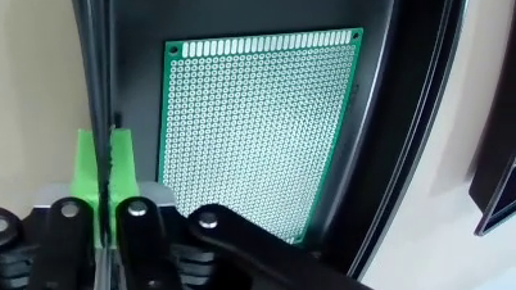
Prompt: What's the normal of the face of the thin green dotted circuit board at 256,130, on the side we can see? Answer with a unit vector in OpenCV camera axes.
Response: (0.35, 0.62, -0.70)

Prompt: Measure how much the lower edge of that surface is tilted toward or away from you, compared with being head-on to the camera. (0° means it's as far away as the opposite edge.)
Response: Away from me by 40 deg.

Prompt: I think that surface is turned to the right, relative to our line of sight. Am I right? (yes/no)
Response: Yes.

